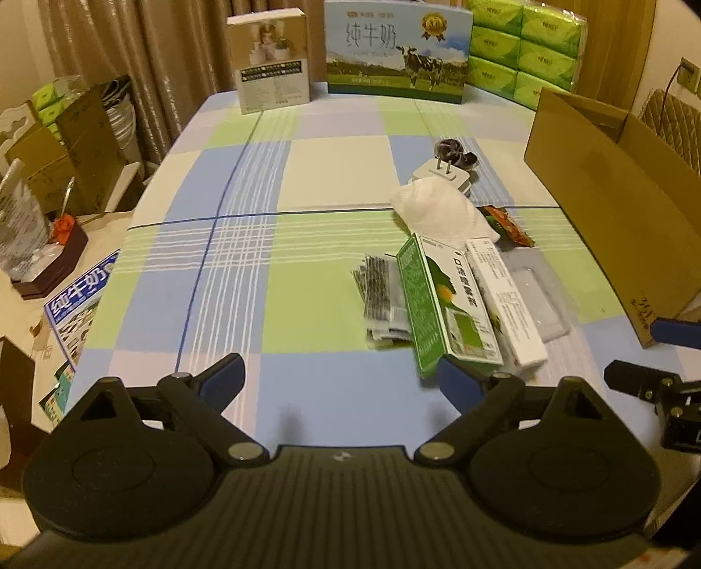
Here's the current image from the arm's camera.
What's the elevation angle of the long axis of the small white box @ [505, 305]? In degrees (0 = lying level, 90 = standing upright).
0 degrees
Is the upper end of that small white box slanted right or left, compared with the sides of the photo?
left
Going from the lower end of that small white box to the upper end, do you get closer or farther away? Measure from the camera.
farther away
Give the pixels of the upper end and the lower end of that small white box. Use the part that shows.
[476, 236] and [529, 375]
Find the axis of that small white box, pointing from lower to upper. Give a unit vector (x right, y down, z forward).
x=-0.08, y=-0.79, z=0.61
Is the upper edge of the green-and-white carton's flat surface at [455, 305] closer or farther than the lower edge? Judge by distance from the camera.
farther
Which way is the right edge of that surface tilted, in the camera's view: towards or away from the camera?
away from the camera
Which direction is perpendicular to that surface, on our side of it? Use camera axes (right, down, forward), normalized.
x=0.43, y=-0.59, z=-0.68
